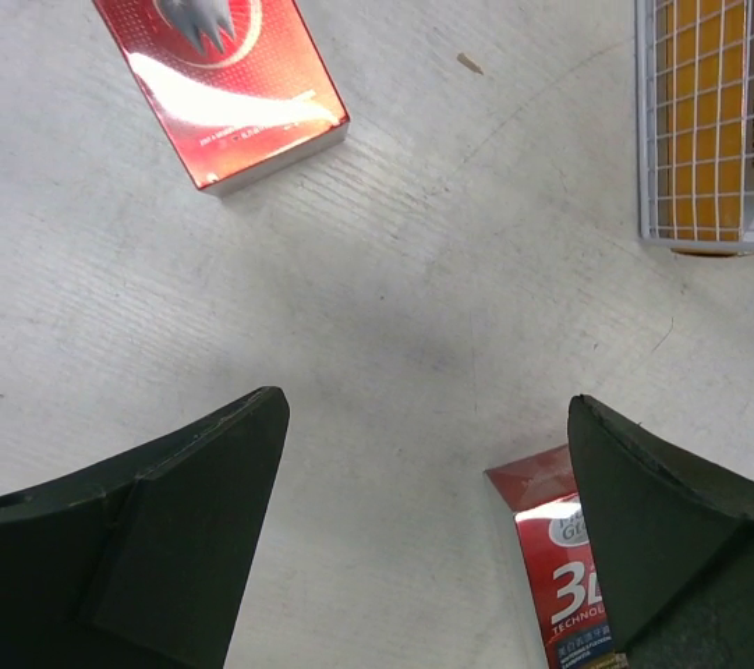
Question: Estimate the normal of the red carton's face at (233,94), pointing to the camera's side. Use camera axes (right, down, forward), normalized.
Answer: [0.10, 0.19, -0.98]

